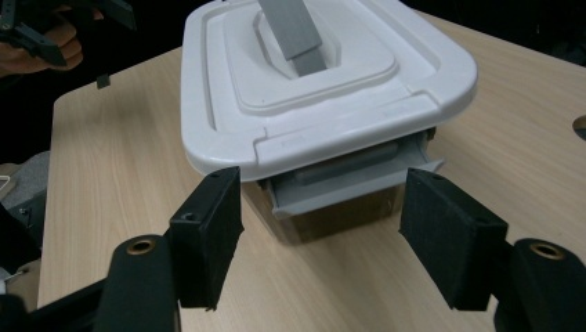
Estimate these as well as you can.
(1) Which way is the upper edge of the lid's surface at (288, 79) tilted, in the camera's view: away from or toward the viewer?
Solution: away
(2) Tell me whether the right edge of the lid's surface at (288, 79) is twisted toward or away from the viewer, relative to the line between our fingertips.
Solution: toward
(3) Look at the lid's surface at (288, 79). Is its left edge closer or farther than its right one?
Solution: farther
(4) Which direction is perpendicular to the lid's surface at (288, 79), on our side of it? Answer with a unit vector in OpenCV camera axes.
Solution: (-0.17, -0.64, -0.75)
